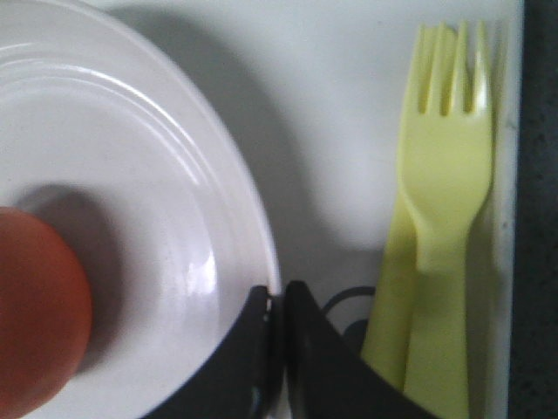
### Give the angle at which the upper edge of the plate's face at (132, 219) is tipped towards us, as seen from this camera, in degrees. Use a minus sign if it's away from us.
9

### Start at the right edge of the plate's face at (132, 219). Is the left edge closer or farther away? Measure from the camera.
Farther away

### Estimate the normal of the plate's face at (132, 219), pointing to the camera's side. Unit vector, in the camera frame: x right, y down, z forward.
[-0.26, 0.12, -0.96]

